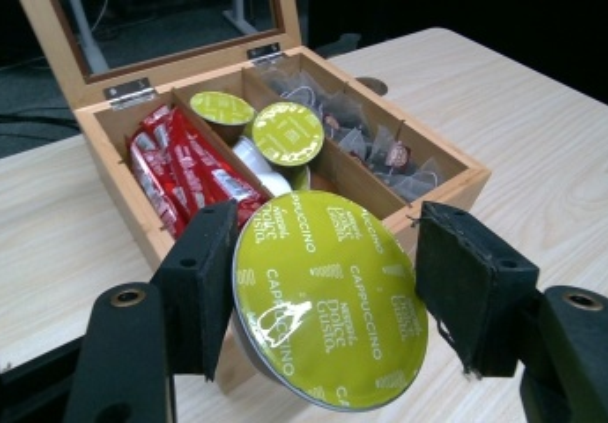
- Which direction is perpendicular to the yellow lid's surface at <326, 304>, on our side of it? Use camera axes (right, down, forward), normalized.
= [0.29, -0.54, -0.79]
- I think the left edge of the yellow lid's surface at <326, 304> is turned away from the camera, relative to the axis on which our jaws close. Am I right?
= no
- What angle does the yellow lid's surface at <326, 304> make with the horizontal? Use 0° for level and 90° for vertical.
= 15 degrees
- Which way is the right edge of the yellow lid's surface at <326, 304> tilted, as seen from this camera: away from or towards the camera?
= away
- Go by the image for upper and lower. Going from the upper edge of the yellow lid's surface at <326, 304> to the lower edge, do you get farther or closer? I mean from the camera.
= closer
